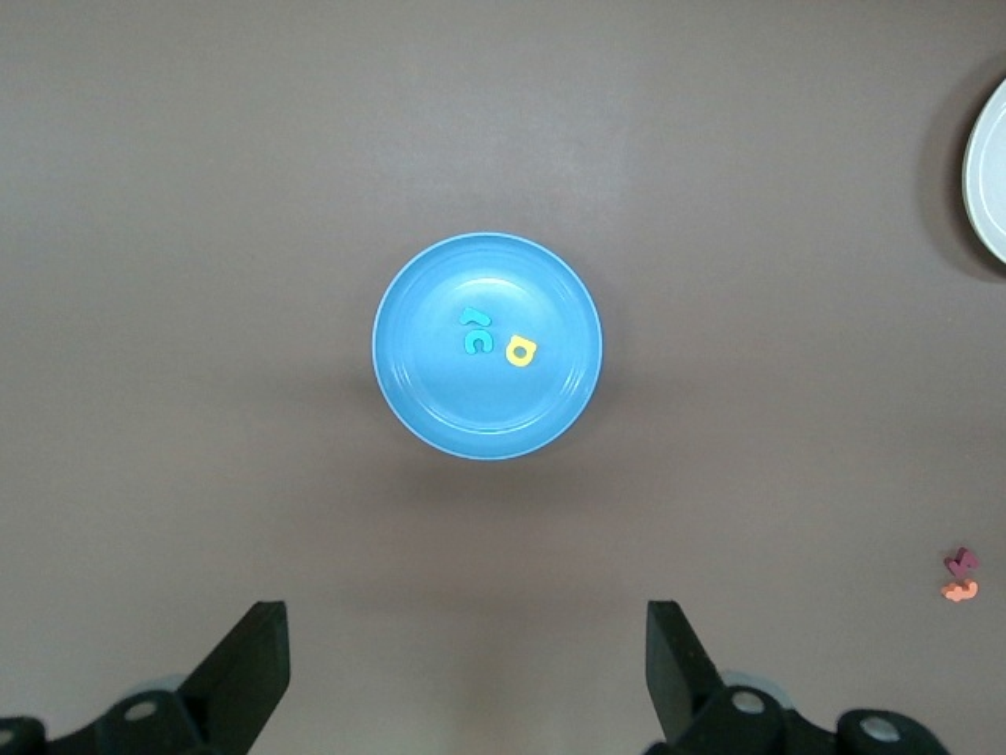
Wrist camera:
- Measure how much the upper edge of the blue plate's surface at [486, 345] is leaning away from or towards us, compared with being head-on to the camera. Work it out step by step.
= Normal (right, down, forward): [0.00, 0.18, -0.98]
Result: towards us by 7°
